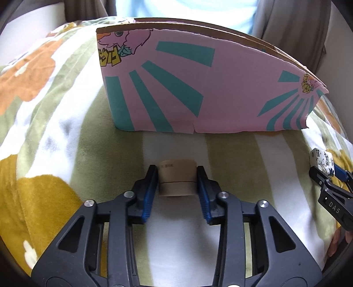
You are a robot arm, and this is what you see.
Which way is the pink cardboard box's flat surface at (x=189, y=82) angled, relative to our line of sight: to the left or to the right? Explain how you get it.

Normal (right, down, forward): (0.08, 0.82, -0.57)
Result: to the right

